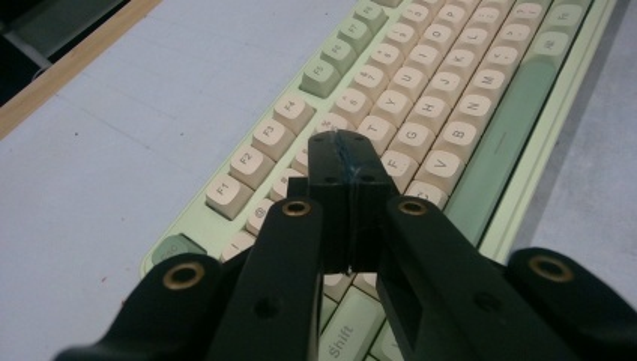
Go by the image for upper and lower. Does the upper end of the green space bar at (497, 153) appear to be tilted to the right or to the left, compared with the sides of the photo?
Right.
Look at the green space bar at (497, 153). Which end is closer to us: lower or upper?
Lower.
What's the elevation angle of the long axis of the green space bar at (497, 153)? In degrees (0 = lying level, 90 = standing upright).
0°.
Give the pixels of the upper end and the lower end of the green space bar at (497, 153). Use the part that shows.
(542, 58) and (458, 237)
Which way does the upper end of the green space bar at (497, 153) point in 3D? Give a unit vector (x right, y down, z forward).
x=0.53, y=-0.78, z=0.32
